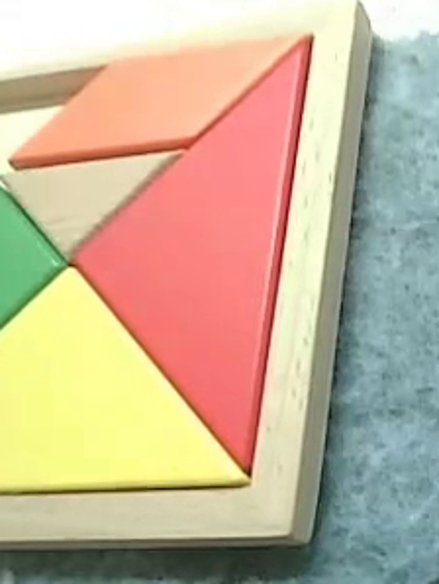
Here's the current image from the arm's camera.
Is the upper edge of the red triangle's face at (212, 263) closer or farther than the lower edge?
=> Farther.
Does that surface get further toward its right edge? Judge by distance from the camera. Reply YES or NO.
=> NO
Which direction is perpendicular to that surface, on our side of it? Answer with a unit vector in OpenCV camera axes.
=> x=-0.50, y=-0.43, z=-0.76
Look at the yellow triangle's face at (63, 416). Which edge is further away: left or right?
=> The left edge.
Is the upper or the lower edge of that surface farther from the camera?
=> The upper edge.
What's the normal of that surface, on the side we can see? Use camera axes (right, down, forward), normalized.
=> x=-0.50, y=-0.42, z=-0.76
